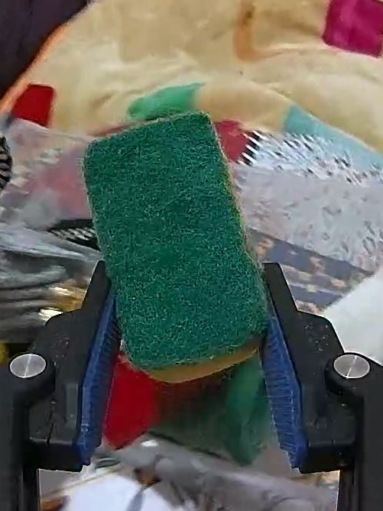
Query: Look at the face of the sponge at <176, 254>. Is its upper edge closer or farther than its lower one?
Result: farther
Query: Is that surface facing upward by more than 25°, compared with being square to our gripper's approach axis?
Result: yes
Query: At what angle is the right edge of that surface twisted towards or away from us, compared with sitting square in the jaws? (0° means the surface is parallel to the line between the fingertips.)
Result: 7° towards us
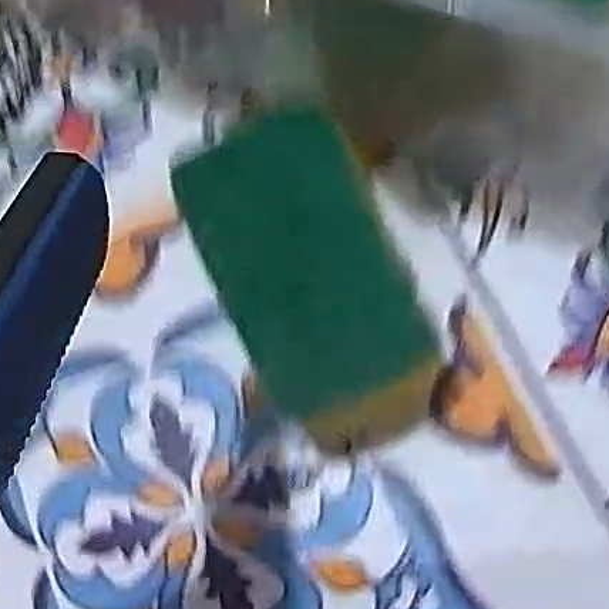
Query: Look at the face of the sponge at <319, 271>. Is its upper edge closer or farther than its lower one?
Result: farther
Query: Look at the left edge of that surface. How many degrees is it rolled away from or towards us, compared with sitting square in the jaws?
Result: 7° away from us
